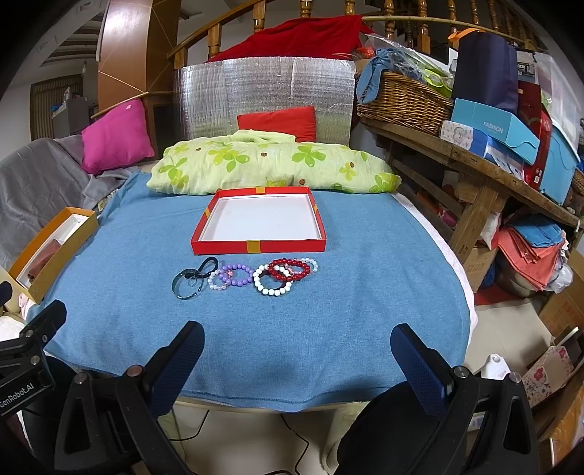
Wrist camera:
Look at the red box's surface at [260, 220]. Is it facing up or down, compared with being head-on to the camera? up
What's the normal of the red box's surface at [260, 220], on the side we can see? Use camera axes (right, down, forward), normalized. x=0.02, y=-0.82, z=-0.58
